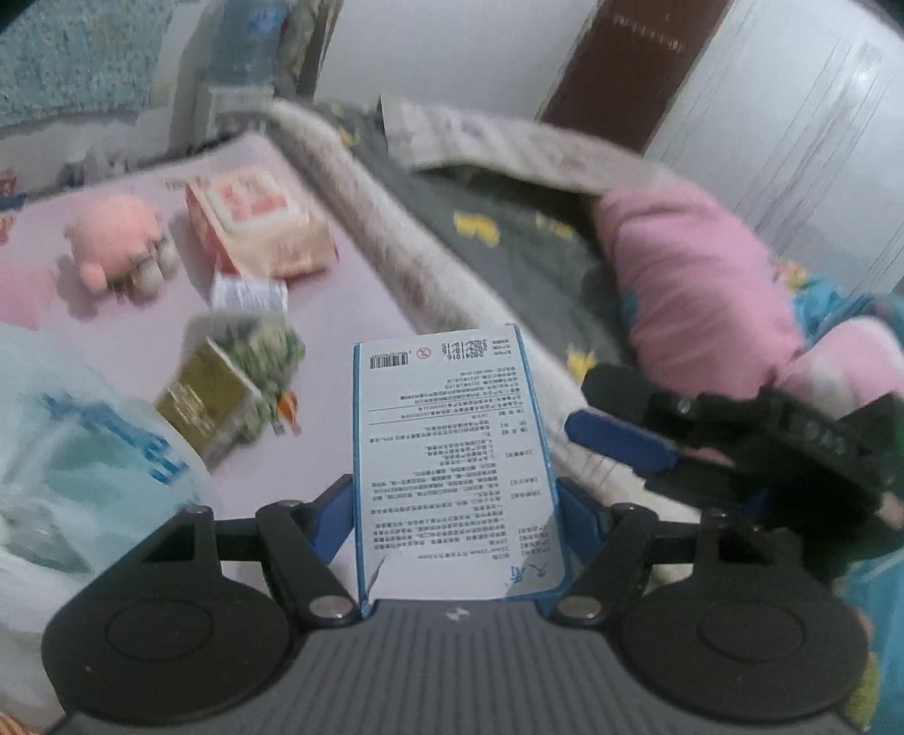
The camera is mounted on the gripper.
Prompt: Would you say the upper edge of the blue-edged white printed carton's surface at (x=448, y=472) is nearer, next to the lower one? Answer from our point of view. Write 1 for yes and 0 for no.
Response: 0

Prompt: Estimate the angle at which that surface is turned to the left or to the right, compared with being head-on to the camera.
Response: to the left by 6 deg

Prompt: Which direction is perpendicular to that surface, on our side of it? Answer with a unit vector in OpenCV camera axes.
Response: x=-0.09, y=-0.49, z=-0.87

